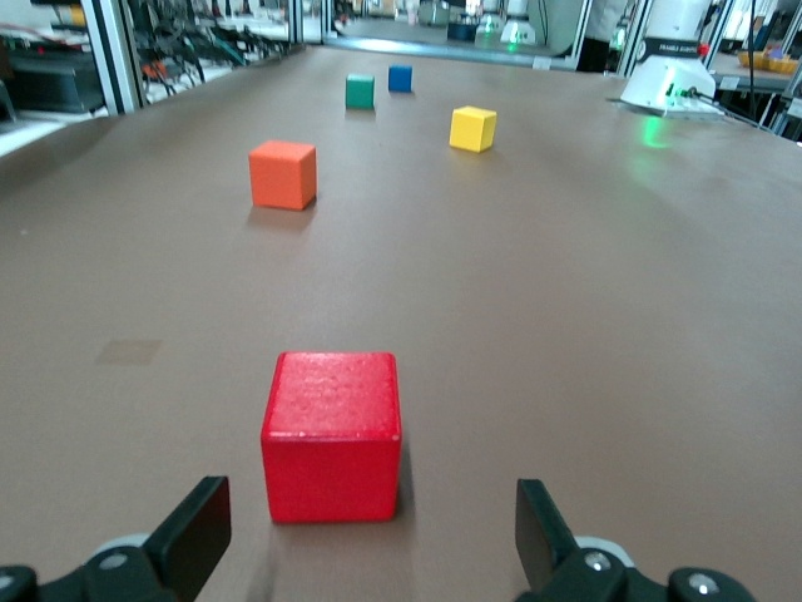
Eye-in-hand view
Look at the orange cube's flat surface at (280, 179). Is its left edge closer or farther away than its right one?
Farther away
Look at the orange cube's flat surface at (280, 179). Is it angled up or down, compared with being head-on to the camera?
Down
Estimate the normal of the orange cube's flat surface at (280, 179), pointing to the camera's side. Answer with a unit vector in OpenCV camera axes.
x=-0.14, y=0.52, z=-0.84
